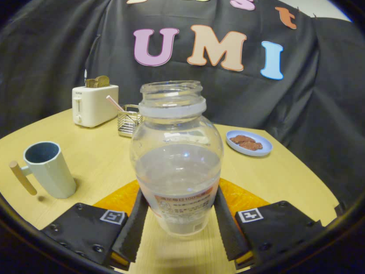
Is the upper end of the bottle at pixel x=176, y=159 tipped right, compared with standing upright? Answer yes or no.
No.
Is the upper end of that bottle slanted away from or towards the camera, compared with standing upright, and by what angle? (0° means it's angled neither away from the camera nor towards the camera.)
Away from the camera by 12°.
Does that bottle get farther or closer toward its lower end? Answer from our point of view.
Farther.
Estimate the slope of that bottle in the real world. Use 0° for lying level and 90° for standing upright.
73°.
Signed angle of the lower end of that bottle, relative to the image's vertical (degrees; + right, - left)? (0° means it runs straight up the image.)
5
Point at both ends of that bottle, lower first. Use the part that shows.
x=184, y=235 and x=171, y=81
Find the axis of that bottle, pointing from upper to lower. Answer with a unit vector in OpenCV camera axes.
[0.06, 0.98, 0.19]
